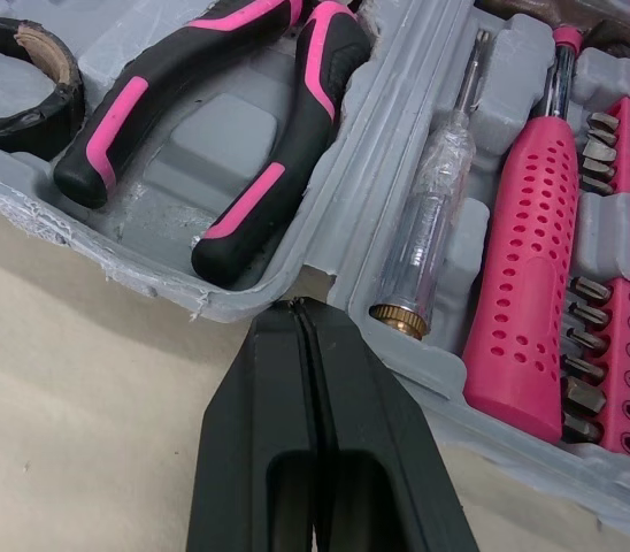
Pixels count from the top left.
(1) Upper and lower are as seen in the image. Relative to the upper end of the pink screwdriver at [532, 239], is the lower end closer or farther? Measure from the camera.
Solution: Closer.
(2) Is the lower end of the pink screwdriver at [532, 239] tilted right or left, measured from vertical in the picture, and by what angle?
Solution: 9° left.
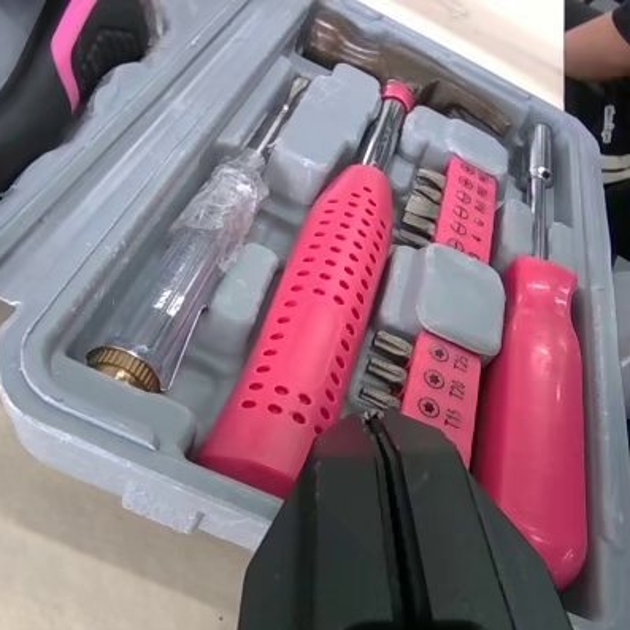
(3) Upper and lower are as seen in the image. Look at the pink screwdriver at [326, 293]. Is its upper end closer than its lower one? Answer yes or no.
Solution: No.
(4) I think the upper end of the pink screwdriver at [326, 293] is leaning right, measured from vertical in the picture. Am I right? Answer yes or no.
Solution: Yes.
